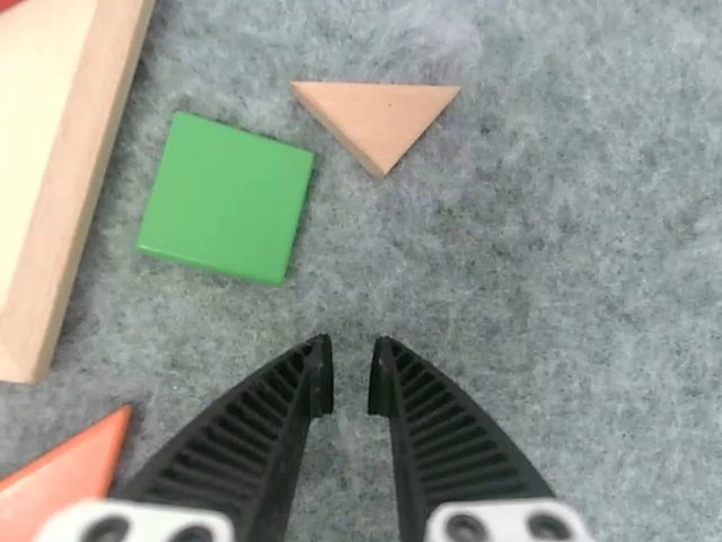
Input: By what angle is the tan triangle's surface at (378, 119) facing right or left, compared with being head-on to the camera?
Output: 16 degrees right.
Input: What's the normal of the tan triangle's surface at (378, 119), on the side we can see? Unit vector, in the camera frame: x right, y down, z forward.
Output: (0.23, -0.07, -0.97)
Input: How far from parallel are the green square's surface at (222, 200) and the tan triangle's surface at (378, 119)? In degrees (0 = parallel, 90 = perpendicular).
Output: 1 degree.
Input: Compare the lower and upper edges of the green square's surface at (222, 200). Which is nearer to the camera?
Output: The lower edge.
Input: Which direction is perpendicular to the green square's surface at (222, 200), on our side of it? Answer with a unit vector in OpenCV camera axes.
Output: (0.23, -0.08, -0.97)
